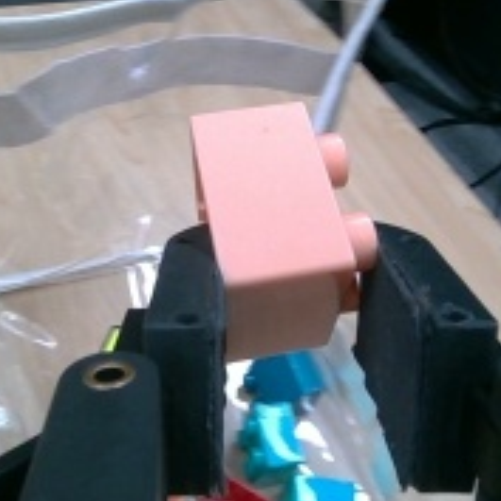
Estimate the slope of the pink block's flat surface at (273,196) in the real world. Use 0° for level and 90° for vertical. 18°.
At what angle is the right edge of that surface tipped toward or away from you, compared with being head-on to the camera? 2° away.
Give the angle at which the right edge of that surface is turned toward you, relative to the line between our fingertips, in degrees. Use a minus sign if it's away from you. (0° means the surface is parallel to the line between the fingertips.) 1
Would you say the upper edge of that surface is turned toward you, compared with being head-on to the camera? No.
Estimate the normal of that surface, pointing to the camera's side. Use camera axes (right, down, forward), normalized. [0.00, -0.43, -0.90]
